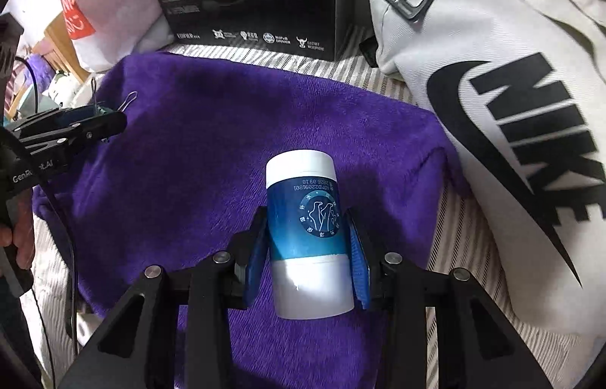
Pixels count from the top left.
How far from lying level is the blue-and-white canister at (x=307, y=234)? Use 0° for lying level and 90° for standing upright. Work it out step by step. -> Ends: upper (x=296, y=150); lower (x=318, y=318)
Axis, lower to upper (right, down, forward): [-0.12, -0.94, 0.32]
Up: [-0.06, -0.29, -0.95]
Result: 1°
